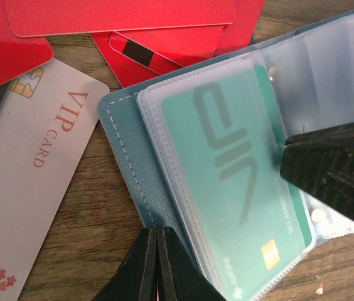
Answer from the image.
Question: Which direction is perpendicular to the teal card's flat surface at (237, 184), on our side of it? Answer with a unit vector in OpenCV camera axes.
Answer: x=0.42, y=0.01, z=-0.91

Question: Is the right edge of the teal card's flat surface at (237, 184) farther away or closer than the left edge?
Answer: farther away

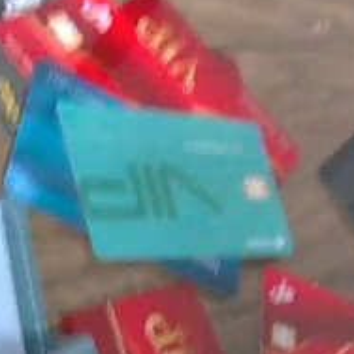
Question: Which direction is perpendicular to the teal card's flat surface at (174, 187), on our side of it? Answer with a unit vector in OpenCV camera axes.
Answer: x=0.52, y=-0.48, z=-0.71

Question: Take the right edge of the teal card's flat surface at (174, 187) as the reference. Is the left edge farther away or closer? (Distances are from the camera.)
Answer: closer

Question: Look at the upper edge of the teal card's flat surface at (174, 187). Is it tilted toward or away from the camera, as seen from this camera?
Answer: away

